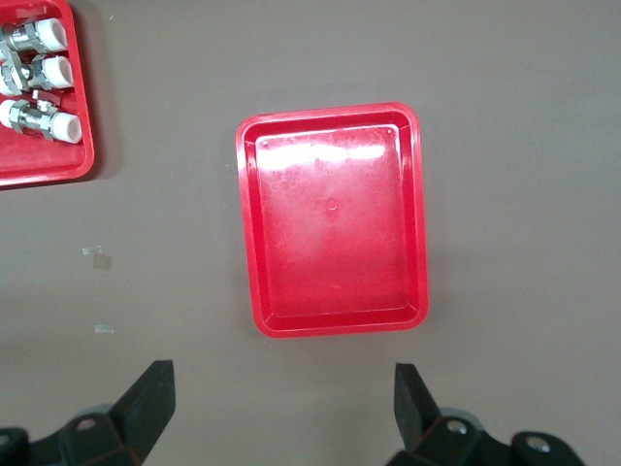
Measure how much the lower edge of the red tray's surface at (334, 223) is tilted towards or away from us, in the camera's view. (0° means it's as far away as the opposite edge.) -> 5 degrees away
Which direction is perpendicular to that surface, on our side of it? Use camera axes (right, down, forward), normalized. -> x=-0.05, y=0.11, z=-0.99
